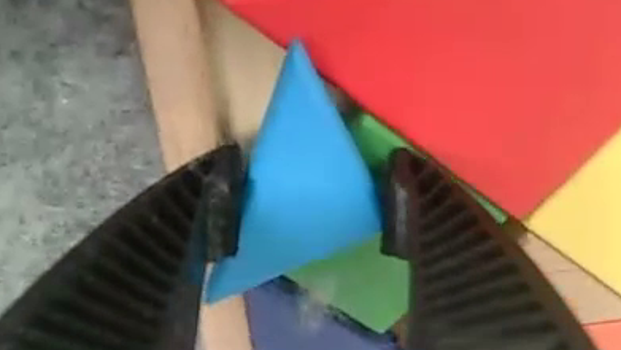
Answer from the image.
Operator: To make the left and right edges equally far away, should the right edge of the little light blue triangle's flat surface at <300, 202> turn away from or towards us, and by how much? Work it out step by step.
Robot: Normal (right, down, forward): (-0.03, 0.40, -0.91)
Result: Turn it away from us by 3 degrees.
